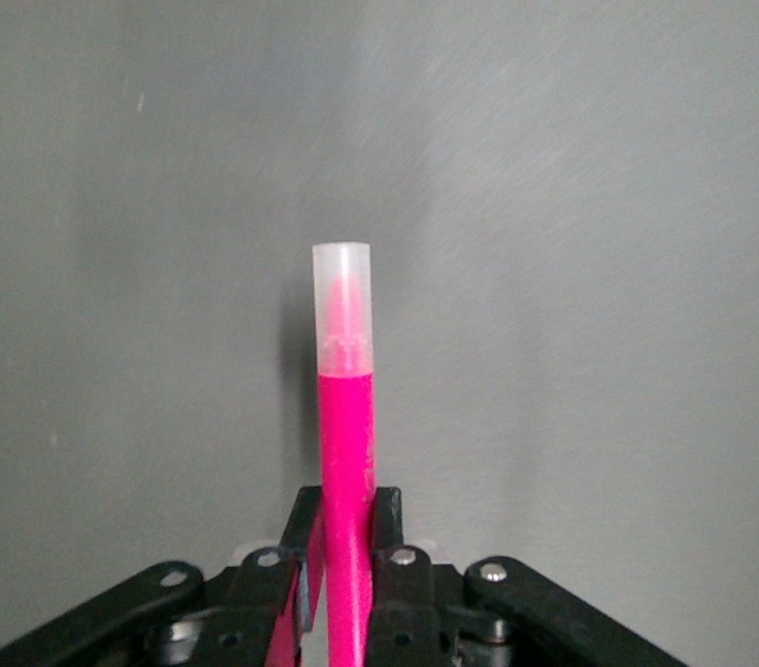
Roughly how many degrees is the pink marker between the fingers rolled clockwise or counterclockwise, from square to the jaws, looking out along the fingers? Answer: 0 degrees
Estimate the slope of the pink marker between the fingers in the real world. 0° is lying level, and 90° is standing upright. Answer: 3 degrees
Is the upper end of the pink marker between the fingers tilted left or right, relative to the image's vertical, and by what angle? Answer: 1 degree left
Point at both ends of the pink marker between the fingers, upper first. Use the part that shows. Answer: <344, 243> and <352, 666>
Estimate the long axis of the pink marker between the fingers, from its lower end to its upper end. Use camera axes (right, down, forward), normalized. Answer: [-0.02, -1.00, -0.01]
